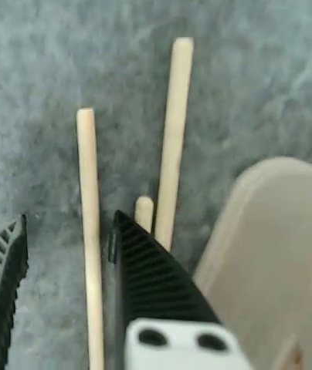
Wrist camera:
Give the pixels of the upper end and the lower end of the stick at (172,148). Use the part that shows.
(183,38) and (162,249)
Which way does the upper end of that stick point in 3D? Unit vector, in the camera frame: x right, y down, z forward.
(0.09, -0.97, -0.21)
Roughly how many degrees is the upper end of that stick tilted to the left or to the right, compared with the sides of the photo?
to the right by 6 deg
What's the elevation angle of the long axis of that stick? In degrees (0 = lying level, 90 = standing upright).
3 deg
